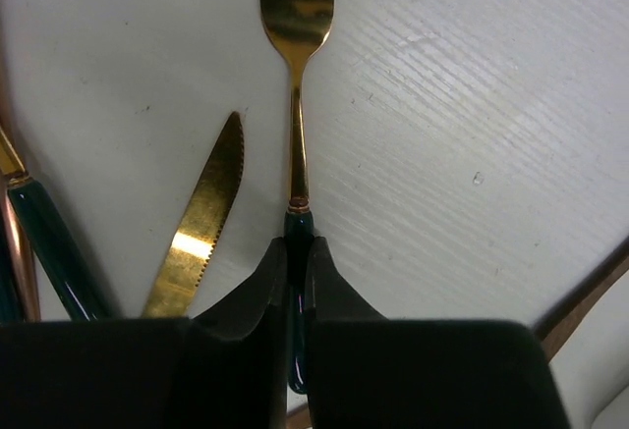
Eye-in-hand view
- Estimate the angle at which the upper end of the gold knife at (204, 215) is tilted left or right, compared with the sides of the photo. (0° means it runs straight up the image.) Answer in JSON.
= {"direction": "right", "degrees": 21}
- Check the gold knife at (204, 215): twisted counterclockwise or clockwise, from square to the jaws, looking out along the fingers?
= Clockwise.
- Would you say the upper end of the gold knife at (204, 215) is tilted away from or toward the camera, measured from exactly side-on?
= Toward.
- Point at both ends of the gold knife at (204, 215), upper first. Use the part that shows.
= (243, 115) and (163, 322)
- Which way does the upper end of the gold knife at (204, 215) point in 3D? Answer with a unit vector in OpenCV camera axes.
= [0.41, -0.85, -0.32]
